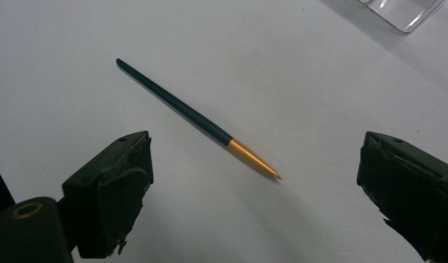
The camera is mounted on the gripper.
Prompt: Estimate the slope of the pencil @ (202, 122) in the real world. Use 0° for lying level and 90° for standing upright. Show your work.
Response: Ends: right (281, 178); left (116, 60)
Axis, left to right (right, down, forward): (0.79, 0.56, -0.26)
Up: (-0.03, -0.32, -0.95)
Result: 2 deg

